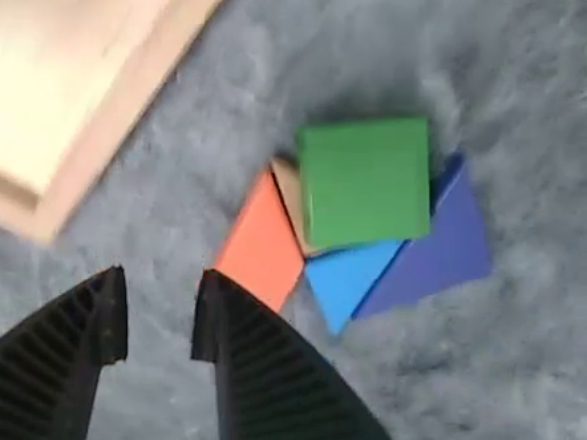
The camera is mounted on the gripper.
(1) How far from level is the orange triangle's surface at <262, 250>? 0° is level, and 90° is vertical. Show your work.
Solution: Normal (right, down, forward): (0.17, 0.45, -0.88)
Up: (0.14, 0.52, -0.84)
Result: 5°
